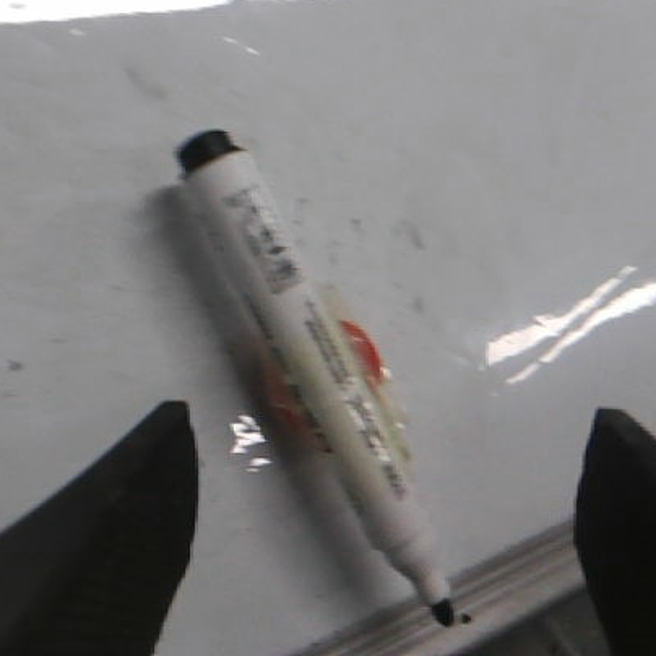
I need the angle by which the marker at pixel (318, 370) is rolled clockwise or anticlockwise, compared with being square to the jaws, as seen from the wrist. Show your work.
Ends: upper (196, 136); lower (450, 624)
Axis, lower to upper (right, down, forward): (-0.46, -0.88, -0.15)
Fingers: (0.06, -0.46, 0.89)
Result: 30° anticlockwise

